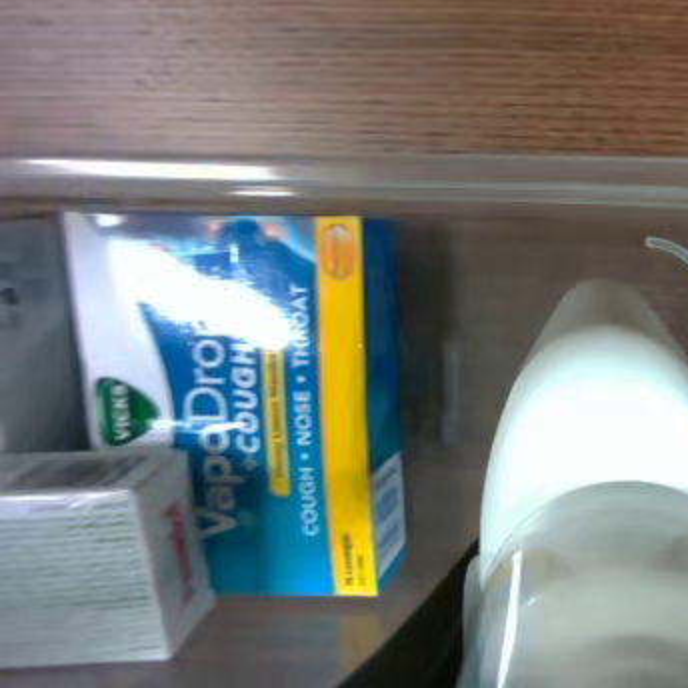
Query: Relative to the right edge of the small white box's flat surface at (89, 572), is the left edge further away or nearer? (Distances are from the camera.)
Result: further away
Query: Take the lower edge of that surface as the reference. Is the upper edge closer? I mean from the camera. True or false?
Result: true
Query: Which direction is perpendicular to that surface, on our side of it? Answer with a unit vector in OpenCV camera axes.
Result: [-0.34, 0.27, -0.90]
